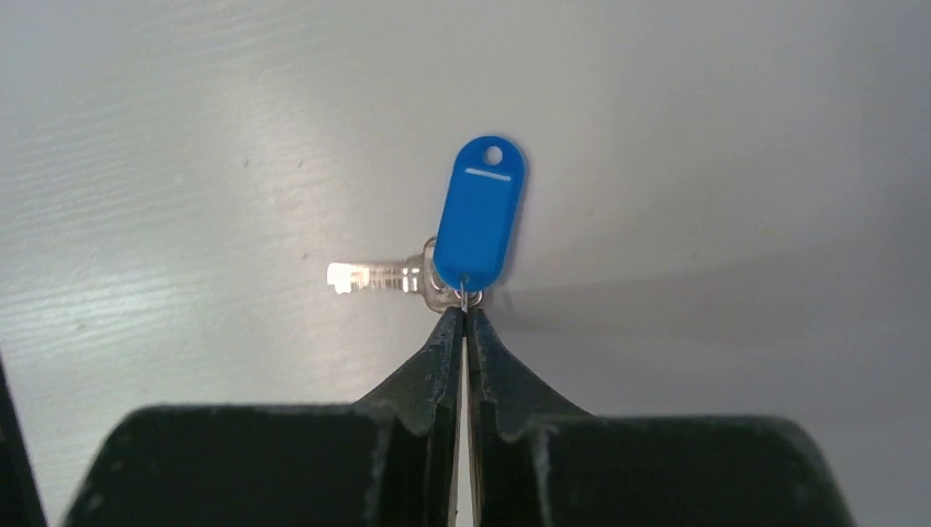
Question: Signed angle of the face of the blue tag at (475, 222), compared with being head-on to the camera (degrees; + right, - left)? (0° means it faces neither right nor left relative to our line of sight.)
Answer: -5

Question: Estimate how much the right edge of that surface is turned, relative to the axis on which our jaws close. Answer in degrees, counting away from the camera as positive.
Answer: -6

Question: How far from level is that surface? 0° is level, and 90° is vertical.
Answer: 4°

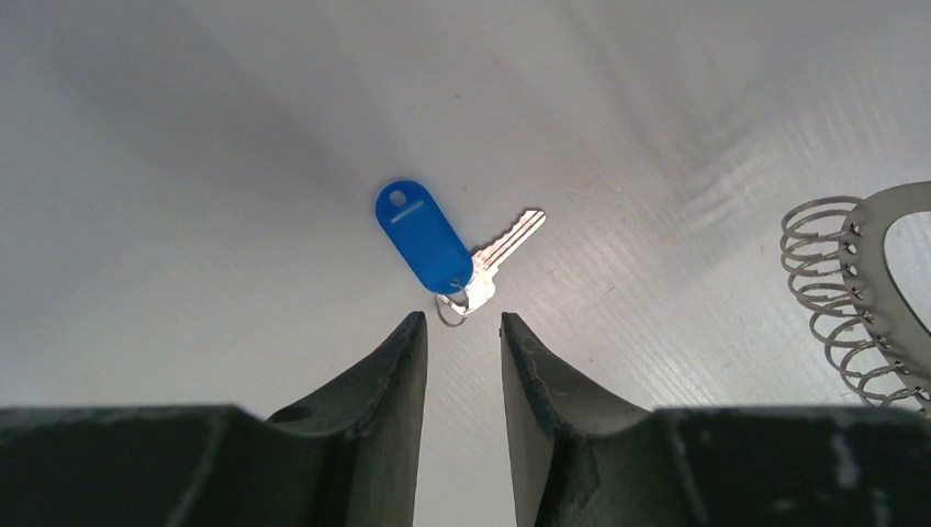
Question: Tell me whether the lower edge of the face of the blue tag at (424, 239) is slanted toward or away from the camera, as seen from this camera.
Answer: away

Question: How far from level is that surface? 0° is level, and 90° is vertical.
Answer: 3°

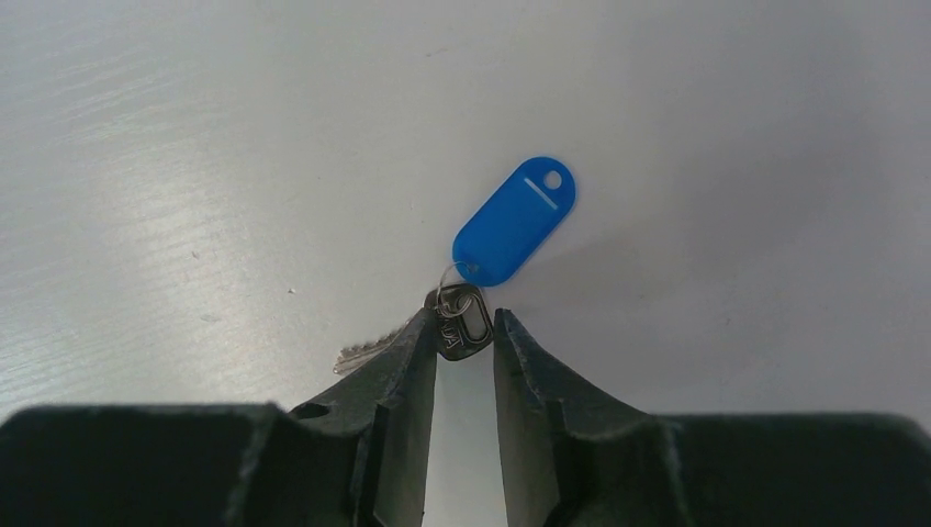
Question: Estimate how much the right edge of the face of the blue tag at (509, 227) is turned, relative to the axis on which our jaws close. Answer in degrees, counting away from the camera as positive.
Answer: 3

